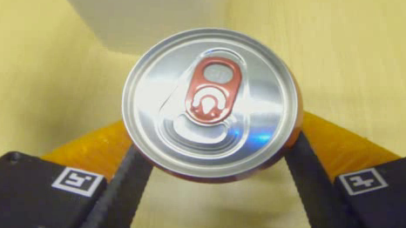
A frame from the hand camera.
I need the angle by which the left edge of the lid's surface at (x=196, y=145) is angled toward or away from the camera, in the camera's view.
7° away from the camera.
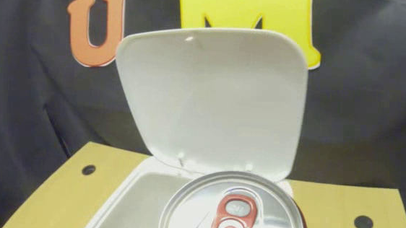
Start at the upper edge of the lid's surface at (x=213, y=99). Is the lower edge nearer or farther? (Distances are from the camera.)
Farther.
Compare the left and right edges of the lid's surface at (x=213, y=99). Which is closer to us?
The right edge.
